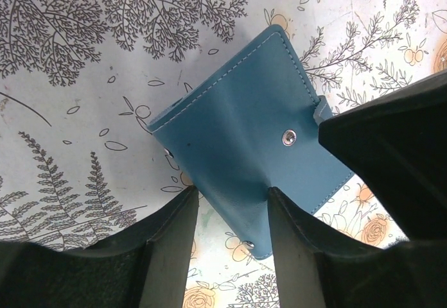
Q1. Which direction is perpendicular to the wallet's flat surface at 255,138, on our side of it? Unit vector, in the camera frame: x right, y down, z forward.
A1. [0.32, 0.27, -0.91]

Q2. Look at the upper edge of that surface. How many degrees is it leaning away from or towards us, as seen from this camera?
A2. Towards by 14 degrees

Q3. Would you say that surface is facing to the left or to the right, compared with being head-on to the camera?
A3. Right

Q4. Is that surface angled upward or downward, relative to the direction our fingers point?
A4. Up

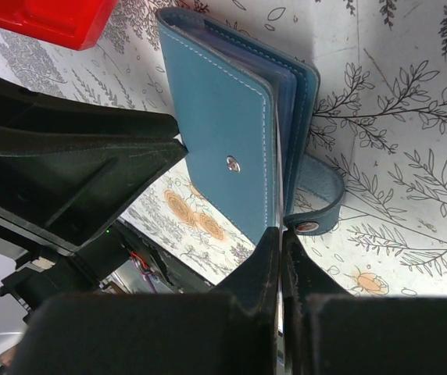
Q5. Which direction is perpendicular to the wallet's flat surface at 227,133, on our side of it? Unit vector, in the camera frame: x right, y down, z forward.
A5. [-0.79, 0.49, -0.37]

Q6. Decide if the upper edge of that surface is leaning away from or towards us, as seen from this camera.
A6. Towards

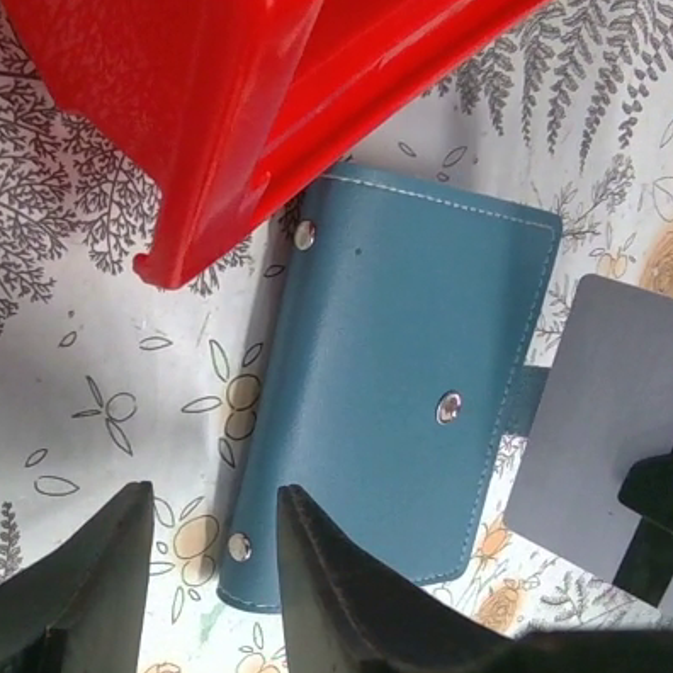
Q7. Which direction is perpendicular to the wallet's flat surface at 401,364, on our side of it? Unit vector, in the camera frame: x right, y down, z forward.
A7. [0.63, 0.24, -0.74]

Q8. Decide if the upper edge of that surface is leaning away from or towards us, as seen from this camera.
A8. Towards

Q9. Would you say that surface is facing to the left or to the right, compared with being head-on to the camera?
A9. Right

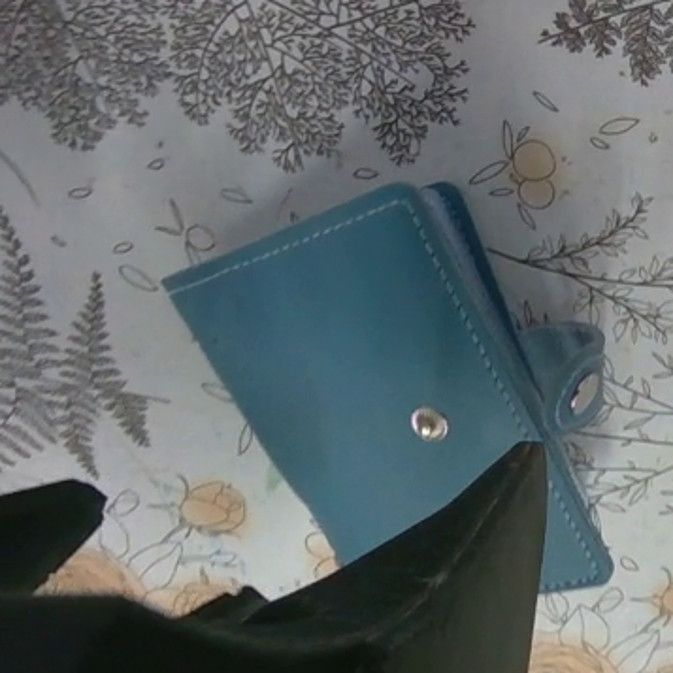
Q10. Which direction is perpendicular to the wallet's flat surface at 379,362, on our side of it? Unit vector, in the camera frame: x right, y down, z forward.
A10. [-0.53, 0.45, -0.72]

